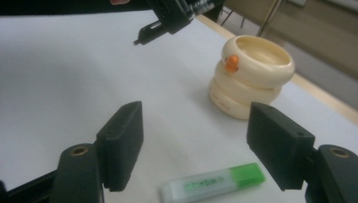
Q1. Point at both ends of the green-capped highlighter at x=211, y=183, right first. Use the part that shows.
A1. x=263, y=173 and x=161, y=192

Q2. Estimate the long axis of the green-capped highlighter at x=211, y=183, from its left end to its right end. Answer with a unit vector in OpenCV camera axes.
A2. [0.95, -0.03, 0.31]

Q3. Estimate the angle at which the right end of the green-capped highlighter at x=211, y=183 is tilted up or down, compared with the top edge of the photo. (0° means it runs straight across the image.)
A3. Up by 11°

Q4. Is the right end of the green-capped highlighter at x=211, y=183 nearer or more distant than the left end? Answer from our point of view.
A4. More distant

